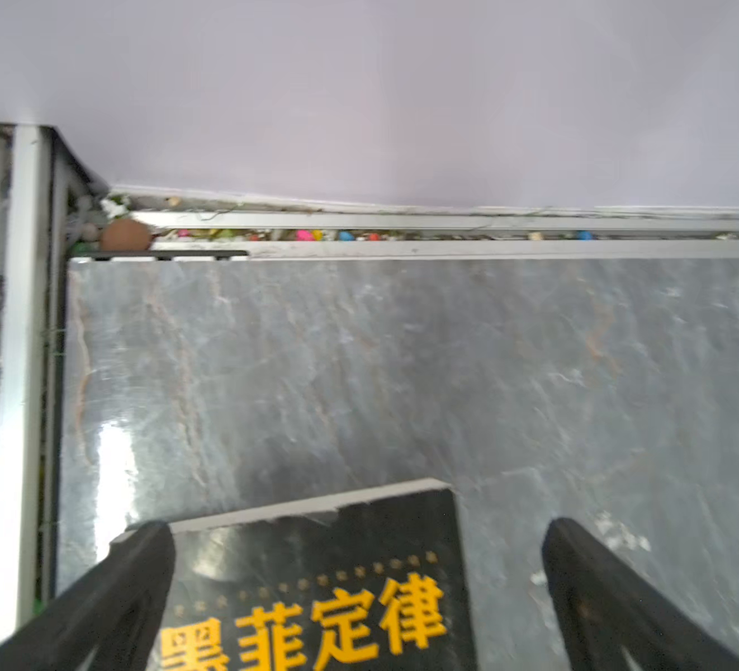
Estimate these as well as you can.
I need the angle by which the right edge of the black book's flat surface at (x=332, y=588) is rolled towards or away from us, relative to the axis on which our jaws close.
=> away by 9 deg
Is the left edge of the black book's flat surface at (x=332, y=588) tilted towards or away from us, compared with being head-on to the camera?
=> towards
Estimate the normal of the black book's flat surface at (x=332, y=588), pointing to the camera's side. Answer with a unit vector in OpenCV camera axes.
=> (0.22, -0.13, -0.97)
